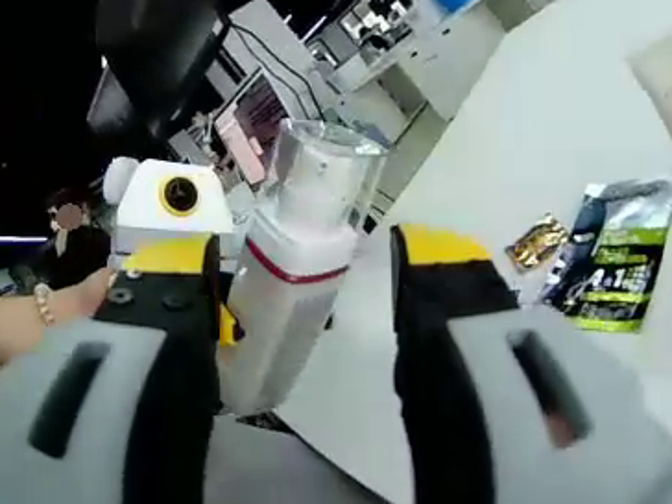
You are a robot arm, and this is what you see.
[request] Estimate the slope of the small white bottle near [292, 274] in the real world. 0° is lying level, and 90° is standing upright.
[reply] 35°.
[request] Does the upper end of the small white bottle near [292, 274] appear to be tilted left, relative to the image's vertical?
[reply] Nope.
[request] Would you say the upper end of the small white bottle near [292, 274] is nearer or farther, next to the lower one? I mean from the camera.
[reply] Nearer.
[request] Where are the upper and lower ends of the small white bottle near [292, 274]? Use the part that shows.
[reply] [332, 125] and [247, 417]
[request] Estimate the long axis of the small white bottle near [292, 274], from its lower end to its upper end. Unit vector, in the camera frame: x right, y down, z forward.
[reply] x=0.25, y=-0.88, z=-0.40
